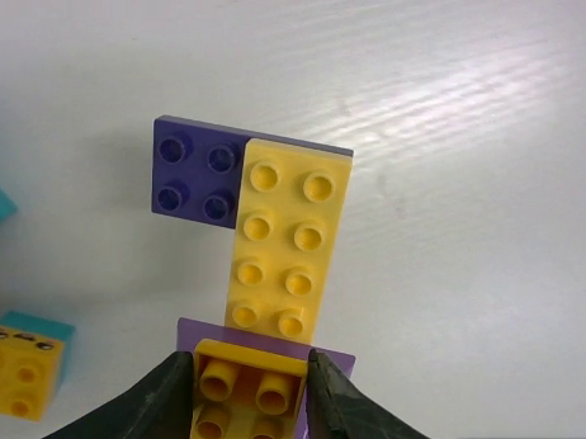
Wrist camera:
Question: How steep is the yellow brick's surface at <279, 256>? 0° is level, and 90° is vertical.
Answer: 13°

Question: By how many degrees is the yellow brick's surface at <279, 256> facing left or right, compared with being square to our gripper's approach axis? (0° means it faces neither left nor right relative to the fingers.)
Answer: left by 6°

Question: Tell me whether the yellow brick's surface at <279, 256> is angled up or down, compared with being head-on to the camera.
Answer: down

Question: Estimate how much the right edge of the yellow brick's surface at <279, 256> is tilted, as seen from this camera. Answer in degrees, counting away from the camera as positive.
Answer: -5

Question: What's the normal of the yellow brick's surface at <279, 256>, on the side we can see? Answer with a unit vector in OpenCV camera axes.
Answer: (-0.06, 0.27, -0.96)

